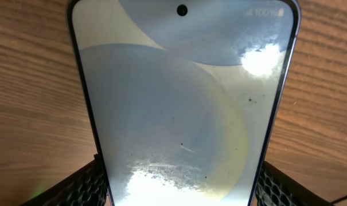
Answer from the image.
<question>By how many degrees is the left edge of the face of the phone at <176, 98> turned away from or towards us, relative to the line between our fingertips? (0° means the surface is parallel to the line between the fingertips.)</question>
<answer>0 degrees</answer>
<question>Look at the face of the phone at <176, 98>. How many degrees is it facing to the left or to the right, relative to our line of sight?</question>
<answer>Left by 3 degrees</answer>
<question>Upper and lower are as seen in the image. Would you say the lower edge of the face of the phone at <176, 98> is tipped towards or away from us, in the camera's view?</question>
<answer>Away</answer>
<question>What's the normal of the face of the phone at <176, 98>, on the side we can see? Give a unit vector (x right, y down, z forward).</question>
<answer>[-0.06, 0.42, -0.90]</answer>
